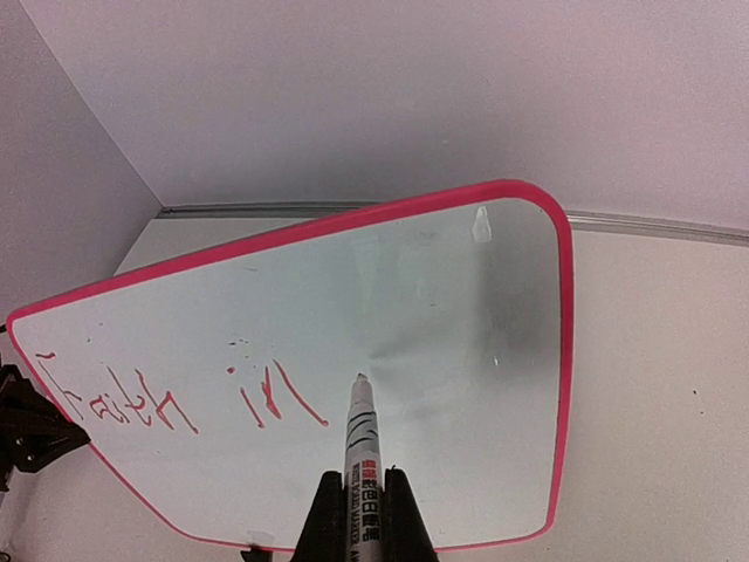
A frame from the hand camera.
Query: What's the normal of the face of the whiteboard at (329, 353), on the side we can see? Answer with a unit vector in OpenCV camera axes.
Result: x=-0.09, y=0.48, z=-0.87
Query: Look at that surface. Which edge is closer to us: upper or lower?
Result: the upper edge
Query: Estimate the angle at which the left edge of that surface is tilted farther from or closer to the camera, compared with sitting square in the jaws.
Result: farther from the camera by 6 degrees
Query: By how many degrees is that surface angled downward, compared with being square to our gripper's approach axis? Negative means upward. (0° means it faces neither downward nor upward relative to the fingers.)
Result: 3
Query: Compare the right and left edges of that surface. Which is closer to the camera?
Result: the right edge
